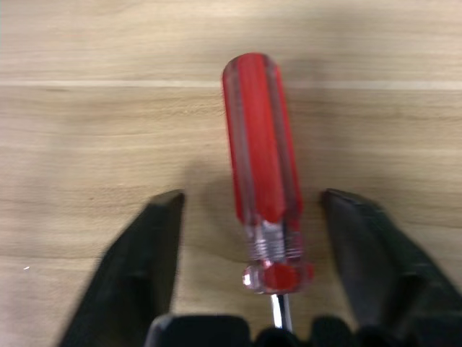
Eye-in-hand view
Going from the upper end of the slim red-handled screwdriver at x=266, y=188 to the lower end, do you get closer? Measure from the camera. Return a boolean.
True
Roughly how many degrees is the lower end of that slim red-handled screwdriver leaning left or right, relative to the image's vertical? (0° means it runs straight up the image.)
Right by 8 degrees
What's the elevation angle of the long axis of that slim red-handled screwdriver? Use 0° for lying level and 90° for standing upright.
5 degrees
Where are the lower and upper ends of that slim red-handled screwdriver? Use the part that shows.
x=285, y=330 and x=248, y=53
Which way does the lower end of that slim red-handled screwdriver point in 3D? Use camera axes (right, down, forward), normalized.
[0.11, 0.97, -0.20]
